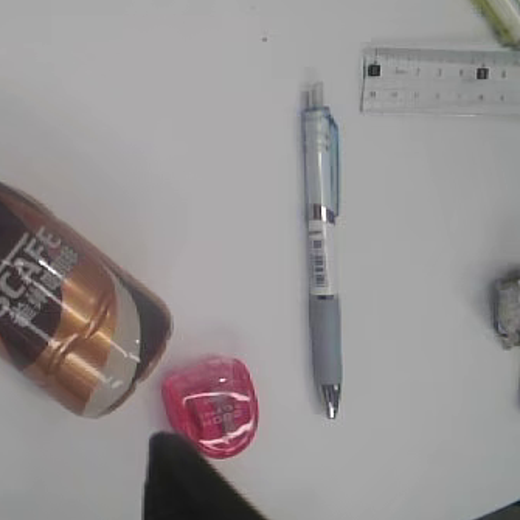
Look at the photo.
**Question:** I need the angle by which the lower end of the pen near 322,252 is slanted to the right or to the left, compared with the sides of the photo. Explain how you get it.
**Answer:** Ends: lower 327,418; upper 318,83
Result: to the right by 1°

